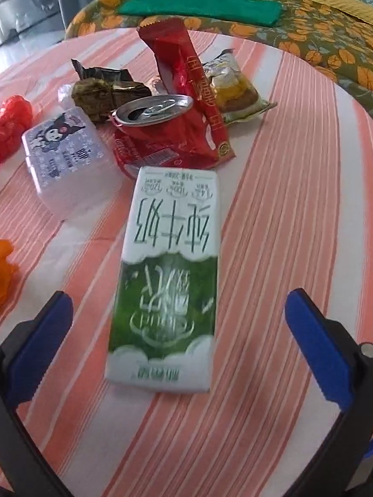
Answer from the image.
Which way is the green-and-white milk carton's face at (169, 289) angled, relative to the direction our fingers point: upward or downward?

up

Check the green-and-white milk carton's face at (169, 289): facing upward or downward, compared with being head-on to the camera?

up

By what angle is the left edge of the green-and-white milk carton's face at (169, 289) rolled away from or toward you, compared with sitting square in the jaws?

toward by 2 deg

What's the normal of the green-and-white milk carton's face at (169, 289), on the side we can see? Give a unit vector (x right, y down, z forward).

x=0.08, y=-0.41, z=-0.91

